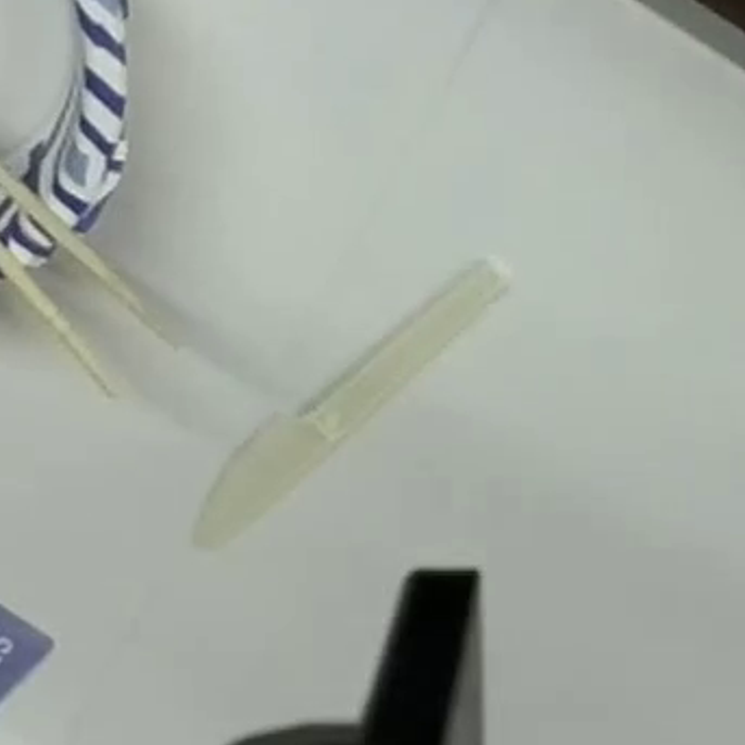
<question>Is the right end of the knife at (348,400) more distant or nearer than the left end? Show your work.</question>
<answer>Ends: right (504,265); left (189,538)
Axis, left to right (right, down, forward): [0.67, -0.59, -0.45]
Result: Nearer.</answer>
